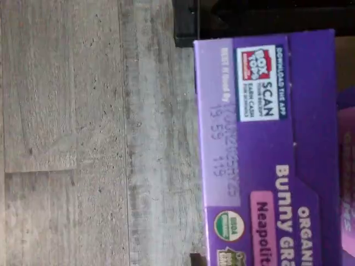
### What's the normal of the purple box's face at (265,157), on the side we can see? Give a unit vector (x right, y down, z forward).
[-0.09, -0.03, -1.00]

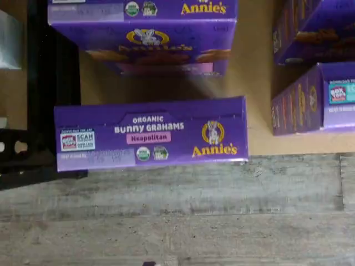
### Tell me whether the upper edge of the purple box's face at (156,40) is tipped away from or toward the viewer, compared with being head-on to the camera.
toward

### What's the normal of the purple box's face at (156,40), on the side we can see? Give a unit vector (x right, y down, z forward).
[-0.01, 1.00, -0.05]

